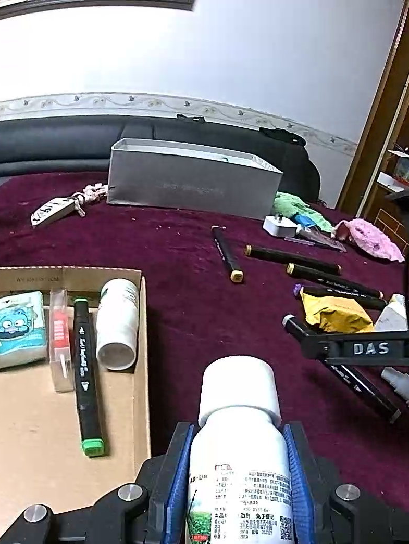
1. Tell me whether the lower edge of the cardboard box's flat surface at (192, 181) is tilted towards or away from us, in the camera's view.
Away.
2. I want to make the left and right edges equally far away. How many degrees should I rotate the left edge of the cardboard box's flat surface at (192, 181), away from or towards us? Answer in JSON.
{"turn": "away", "degrees": 5}
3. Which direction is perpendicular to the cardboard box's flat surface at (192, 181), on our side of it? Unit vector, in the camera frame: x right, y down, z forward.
(0.12, 0.54, -0.83)
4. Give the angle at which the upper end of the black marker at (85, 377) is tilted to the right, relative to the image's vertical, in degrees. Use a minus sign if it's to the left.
-4
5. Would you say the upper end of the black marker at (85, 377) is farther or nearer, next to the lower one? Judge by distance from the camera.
Farther.
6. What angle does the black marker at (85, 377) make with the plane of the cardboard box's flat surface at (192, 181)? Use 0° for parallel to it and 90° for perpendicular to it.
80 deg.
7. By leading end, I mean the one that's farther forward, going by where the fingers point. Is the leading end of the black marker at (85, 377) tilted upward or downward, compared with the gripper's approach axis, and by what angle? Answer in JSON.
{"direction": "up", "degrees": 35}
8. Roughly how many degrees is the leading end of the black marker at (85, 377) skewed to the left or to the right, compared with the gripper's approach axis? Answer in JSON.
{"direction": "left", "degrees": 24}
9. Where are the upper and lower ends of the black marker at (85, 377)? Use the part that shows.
(82, 298) and (94, 456)
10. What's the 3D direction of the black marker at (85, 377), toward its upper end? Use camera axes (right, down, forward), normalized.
(-0.28, -0.55, 0.79)
